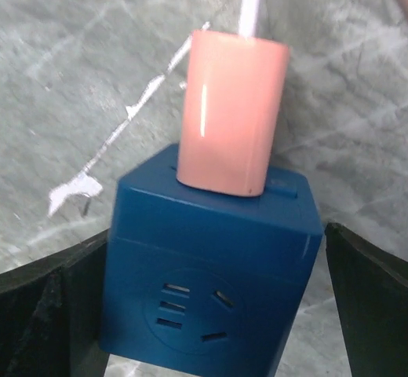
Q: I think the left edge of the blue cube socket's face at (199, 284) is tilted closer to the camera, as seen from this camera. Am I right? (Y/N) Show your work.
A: Normal (right, down, forward): x=-0.21, y=0.29, z=-0.93
Result: N
